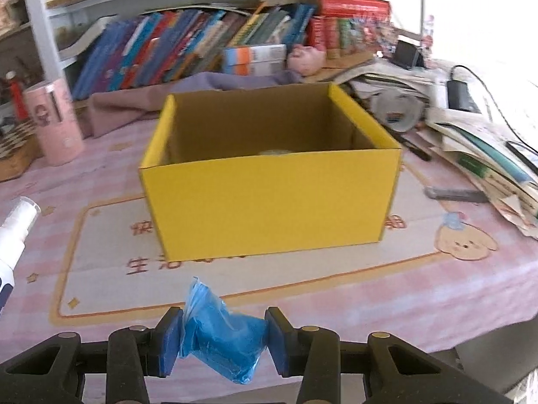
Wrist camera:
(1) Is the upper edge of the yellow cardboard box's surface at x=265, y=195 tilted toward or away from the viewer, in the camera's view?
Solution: toward
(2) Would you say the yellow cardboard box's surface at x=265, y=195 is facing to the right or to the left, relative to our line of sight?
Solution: right
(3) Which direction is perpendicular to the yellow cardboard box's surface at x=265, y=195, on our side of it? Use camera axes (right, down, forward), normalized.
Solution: (0.15, 0.61, -0.78)
